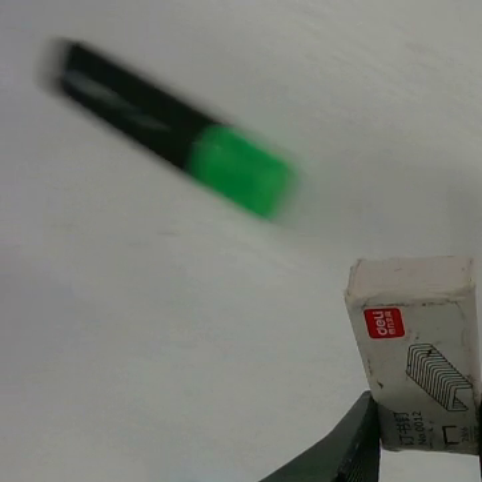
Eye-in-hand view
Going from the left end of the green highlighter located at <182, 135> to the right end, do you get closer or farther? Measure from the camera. Closer.
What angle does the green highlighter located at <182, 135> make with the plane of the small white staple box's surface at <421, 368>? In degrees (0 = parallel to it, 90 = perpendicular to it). 13 degrees.
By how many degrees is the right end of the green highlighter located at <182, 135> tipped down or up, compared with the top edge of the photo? Down by 31 degrees.
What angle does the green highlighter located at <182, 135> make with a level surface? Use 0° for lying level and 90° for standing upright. 4 degrees.
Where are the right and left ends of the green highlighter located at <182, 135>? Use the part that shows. <285, 197> and <52, 56>
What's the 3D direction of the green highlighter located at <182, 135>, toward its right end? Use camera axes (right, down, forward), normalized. (0.80, 0.49, -0.36)
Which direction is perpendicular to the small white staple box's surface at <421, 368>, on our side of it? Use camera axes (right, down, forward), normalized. (-0.37, 0.46, -0.81)
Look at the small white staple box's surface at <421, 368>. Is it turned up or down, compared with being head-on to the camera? Down.
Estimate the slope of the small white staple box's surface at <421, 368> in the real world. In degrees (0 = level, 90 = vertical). 17 degrees.
